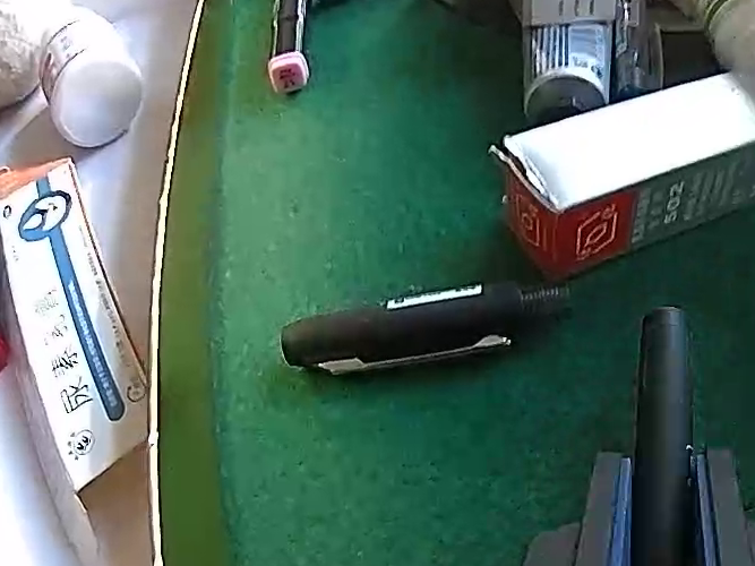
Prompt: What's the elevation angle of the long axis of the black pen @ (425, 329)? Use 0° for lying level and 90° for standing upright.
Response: 0 degrees.

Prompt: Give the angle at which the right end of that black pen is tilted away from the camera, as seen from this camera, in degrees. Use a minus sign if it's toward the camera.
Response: -4

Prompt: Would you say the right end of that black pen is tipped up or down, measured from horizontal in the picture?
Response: Up.

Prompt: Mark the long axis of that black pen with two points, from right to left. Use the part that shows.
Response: (568, 301) and (283, 357)

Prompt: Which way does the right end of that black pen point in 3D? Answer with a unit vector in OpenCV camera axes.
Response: [0.98, -0.19, -0.12]

